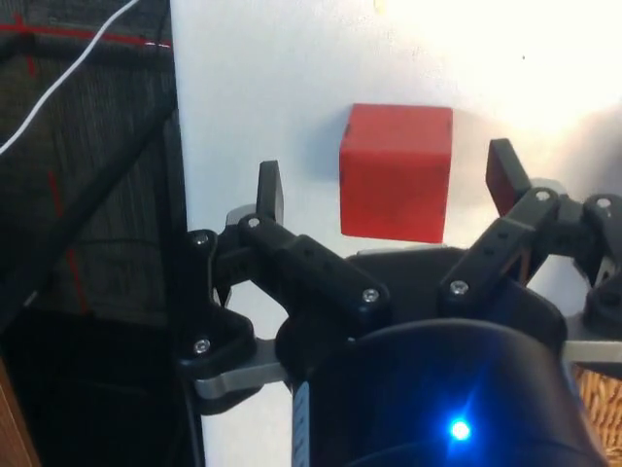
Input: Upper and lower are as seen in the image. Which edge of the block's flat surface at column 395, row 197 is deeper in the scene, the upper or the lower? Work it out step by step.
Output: Normal (right, down, forward): [-0.18, 0.61, -0.77]
Result: lower
